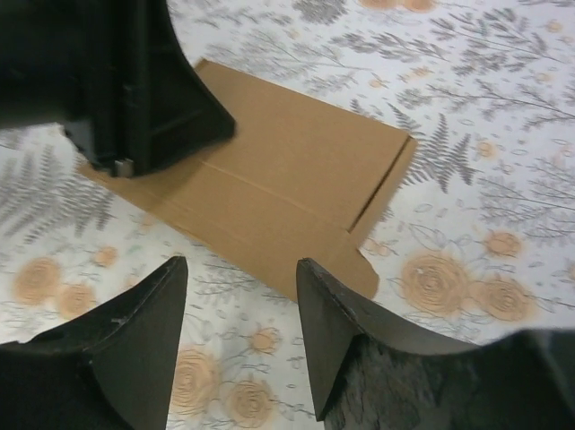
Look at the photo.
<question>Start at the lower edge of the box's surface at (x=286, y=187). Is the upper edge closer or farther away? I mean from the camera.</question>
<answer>Farther away</answer>
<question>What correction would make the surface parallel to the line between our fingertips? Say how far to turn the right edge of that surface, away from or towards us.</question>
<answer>Turn it 8 deg away from us</answer>
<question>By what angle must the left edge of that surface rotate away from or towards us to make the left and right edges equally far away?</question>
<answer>Turn it 4 deg towards us</answer>
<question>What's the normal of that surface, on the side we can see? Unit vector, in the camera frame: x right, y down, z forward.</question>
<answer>[-0.06, -0.49, -0.87]</answer>
